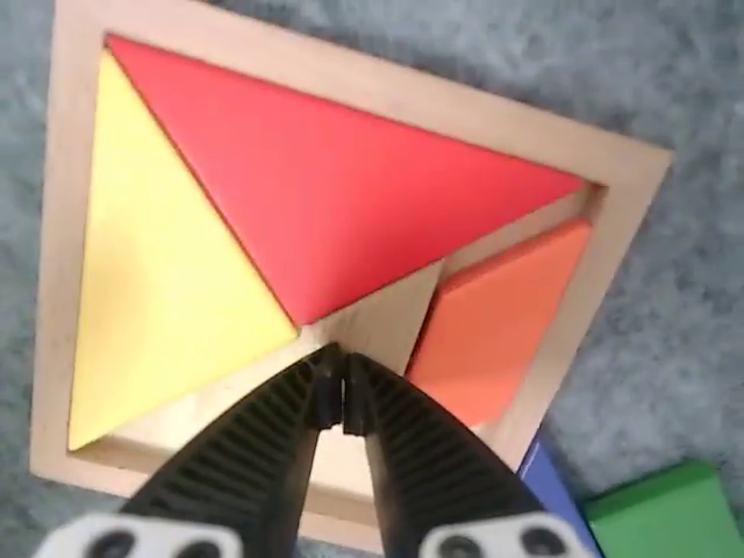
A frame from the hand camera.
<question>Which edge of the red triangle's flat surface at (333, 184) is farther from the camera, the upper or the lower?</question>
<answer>the lower edge</answer>
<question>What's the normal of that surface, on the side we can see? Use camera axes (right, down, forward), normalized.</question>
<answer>[-0.04, 0.39, -0.92]</answer>
